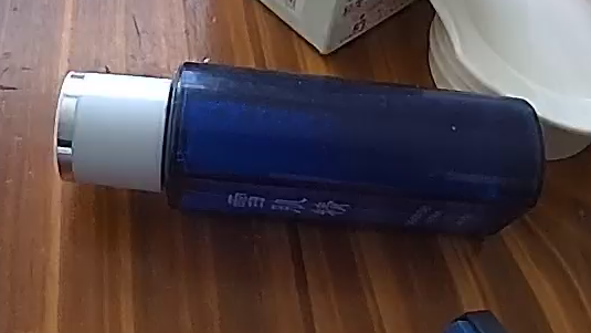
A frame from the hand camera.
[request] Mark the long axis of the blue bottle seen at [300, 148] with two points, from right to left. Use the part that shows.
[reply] [543, 175] and [56, 121]
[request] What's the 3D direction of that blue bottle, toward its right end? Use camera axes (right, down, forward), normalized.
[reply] x=0.98, y=0.11, z=0.17
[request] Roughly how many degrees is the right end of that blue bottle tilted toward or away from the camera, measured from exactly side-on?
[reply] 12° away
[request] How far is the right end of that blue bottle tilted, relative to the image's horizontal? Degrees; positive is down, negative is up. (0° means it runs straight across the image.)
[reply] 6
